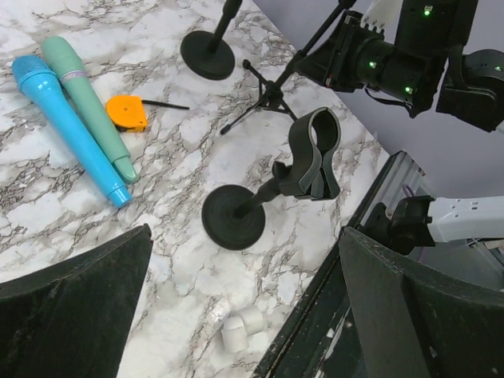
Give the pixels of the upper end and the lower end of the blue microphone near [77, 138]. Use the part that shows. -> [17, 57] and [125, 204]
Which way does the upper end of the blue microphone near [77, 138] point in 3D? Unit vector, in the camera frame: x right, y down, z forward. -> x=-0.58, y=-0.81, z=-0.03
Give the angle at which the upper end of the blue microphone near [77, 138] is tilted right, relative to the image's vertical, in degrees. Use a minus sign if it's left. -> -36
